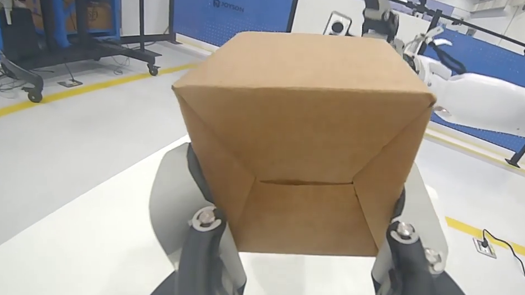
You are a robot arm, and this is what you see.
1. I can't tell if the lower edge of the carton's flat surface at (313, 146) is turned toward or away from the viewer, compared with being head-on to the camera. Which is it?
Away.
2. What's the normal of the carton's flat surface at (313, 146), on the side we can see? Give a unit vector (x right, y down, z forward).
(-0.18, 0.57, -0.80)
